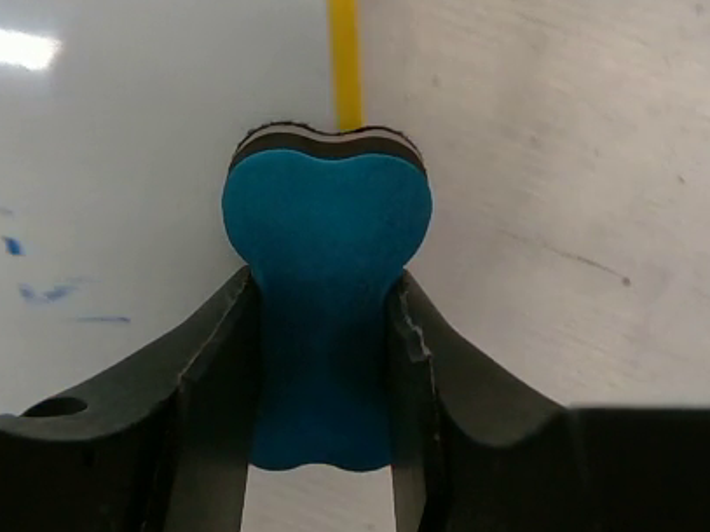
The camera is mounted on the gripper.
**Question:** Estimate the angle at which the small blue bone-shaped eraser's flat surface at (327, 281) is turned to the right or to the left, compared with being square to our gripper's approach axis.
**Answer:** left by 2°

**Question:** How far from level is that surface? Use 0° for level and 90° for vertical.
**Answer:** 9°

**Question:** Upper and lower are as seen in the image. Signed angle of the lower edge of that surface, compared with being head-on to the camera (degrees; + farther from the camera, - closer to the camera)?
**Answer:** 21

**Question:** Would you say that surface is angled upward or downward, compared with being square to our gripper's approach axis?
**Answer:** up

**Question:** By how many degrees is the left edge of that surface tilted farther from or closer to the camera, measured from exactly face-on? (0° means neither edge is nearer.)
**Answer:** farther by 4°

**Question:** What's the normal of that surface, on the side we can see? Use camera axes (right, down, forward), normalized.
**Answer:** x=-0.03, y=0.33, z=-0.94

